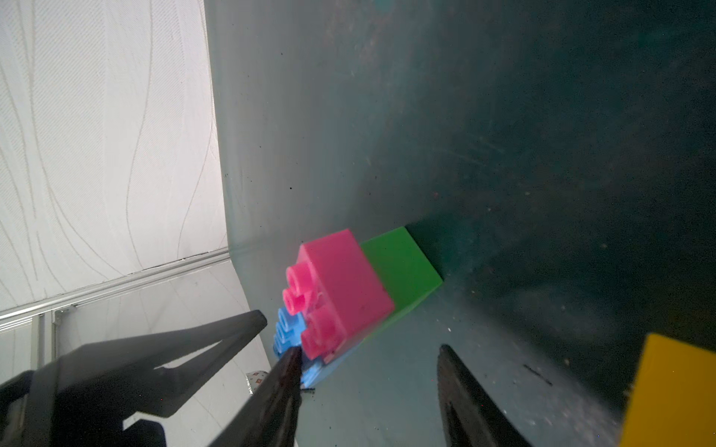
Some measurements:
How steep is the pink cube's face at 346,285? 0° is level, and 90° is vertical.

85 degrees

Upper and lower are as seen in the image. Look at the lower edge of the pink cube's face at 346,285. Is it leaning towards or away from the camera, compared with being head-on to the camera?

towards

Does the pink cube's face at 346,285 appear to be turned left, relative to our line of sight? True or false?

false

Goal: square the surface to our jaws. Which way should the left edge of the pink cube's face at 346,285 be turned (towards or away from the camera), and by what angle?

turn it away from the camera by 15 degrees

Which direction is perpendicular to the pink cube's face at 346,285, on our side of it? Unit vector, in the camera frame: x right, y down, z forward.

[0.24, -0.58, -0.78]

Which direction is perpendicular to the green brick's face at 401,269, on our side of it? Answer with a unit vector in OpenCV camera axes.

[0.22, -0.56, -0.80]

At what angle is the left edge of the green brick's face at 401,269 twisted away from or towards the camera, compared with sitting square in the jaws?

towards by 14 degrees

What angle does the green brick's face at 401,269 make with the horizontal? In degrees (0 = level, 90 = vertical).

83 degrees

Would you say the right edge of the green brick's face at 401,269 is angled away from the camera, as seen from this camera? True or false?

true

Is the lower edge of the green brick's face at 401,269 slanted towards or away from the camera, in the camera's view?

towards

